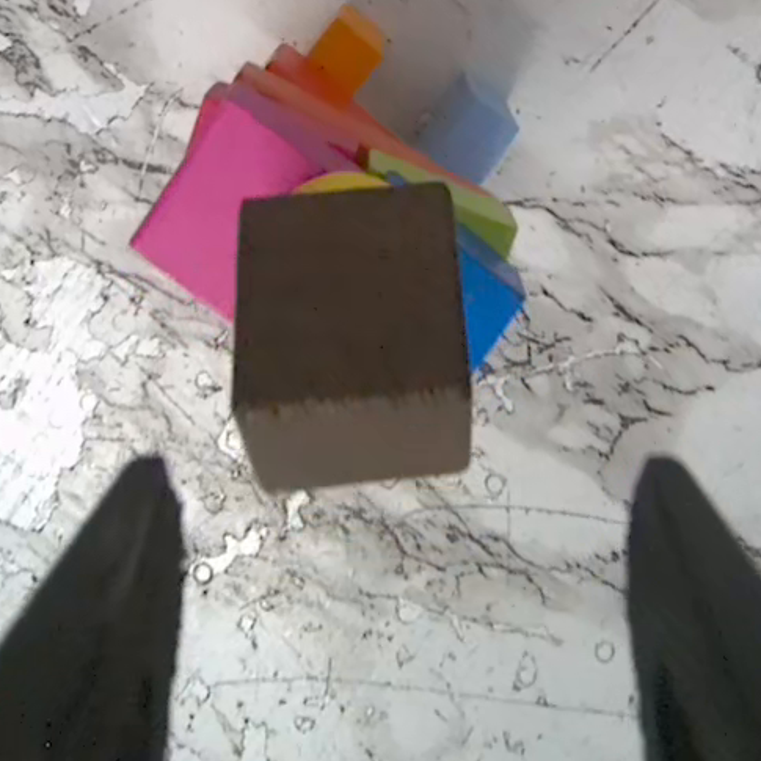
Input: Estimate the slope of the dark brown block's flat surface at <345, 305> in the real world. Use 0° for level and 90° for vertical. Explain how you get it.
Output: Normal (right, down, forward): [-0.07, -0.30, -0.95]
Up: [-0.02, 0.41, -0.91]
Result: 42°.
